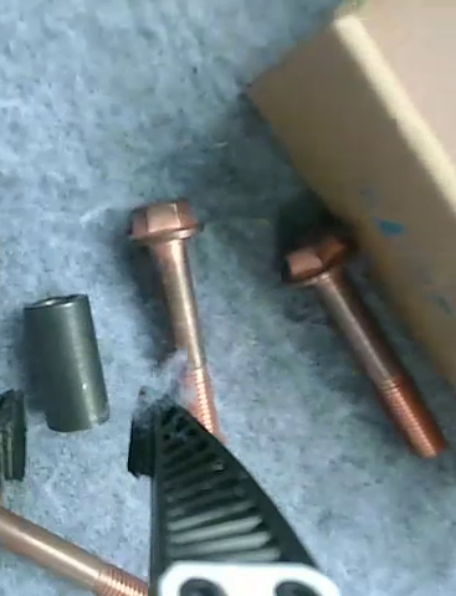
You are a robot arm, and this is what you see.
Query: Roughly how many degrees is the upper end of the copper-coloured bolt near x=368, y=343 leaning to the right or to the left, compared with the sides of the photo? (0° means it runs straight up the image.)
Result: Left by 32°
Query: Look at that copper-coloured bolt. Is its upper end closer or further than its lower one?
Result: Closer
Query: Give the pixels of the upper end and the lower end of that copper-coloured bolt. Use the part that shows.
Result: x=307, y=244 and x=437, y=455
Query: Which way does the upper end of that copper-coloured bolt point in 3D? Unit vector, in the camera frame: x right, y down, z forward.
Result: (-0.51, -0.79, -0.33)
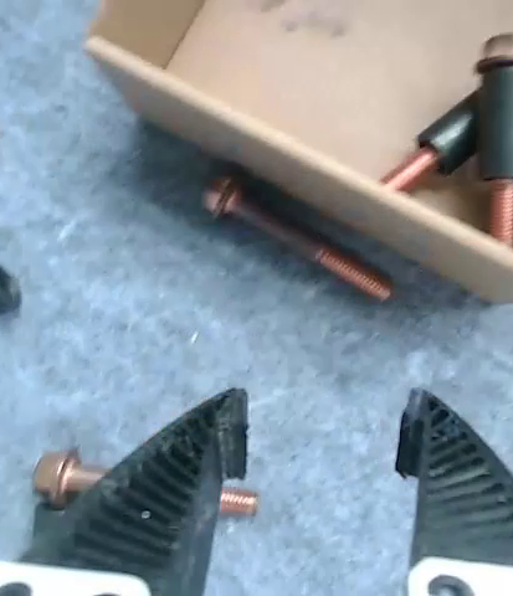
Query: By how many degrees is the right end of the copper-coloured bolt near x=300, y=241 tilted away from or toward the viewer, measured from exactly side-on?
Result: Toward by 2°
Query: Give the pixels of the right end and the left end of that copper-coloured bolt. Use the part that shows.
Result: x=391, y=294 and x=208, y=187
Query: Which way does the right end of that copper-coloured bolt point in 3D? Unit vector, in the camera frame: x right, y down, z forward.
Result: (0.86, 0.51, -0.06)
